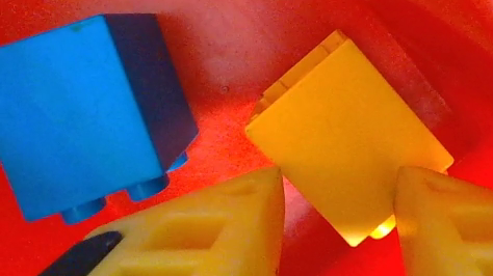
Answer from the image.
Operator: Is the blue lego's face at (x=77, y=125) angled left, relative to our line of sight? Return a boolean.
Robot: True
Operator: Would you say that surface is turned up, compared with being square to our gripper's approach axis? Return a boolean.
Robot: True
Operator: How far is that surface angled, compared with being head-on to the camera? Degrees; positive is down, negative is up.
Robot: 17
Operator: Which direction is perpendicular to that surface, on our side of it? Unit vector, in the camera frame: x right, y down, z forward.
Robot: [-0.16, 0.30, -0.94]
